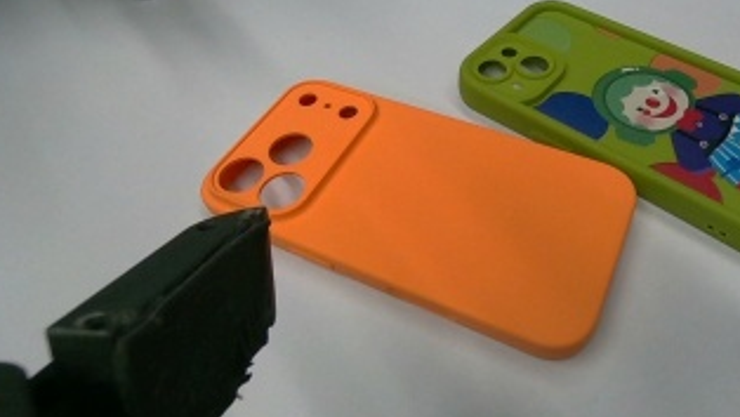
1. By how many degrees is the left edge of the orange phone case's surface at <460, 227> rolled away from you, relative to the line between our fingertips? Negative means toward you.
3
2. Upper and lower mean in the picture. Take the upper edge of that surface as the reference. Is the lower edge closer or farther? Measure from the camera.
Closer
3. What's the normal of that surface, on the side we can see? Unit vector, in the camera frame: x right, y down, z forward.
(-0.20, -0.56, -0.81)
